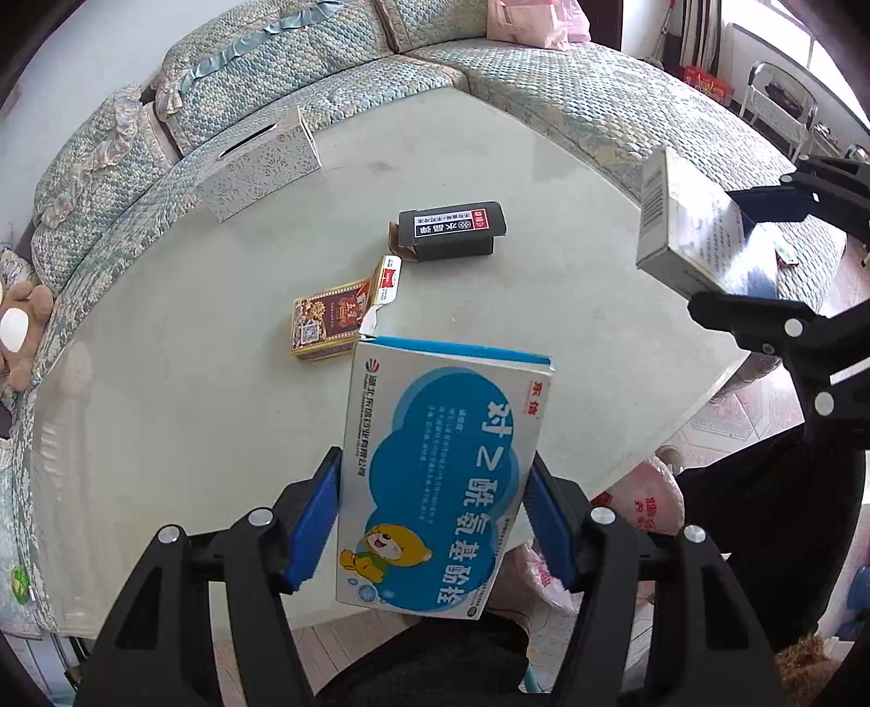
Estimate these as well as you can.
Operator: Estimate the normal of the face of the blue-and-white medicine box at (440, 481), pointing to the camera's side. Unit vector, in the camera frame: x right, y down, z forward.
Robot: x=-0.02, y=0.07, z=-1.00
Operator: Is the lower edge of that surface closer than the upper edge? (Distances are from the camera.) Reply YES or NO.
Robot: NO
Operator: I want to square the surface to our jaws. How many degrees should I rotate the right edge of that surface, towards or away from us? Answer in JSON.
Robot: {"turn": "away", "degrees": 3}
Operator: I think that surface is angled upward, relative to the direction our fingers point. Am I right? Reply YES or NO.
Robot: YES
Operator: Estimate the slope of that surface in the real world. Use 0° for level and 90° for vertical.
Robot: 30°
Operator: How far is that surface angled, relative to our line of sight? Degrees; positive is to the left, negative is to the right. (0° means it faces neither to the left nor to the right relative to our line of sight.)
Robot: 1
